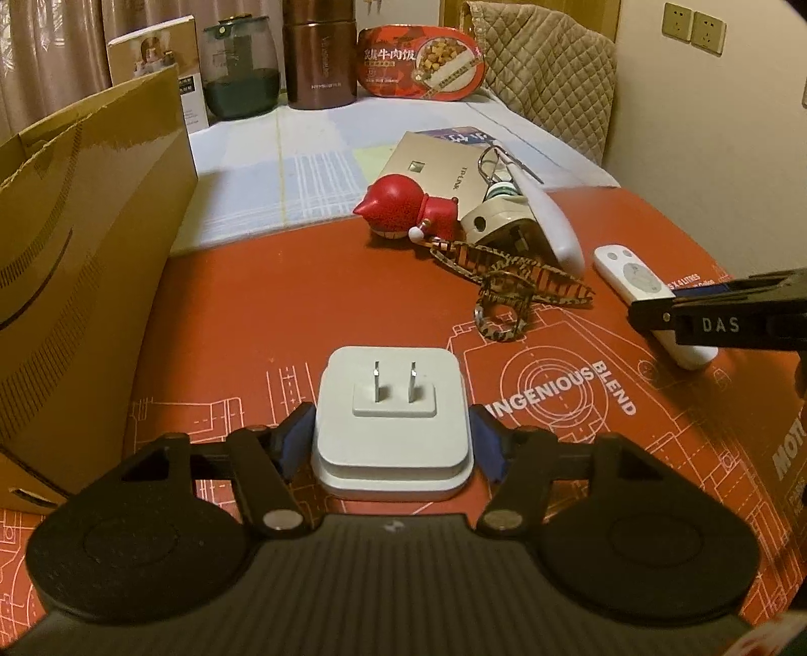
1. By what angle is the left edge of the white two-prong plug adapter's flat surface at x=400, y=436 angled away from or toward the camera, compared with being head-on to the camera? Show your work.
Normal (right, down, forward): (0.05, -0.68, -0.74)
Result: Toward by 3 deg
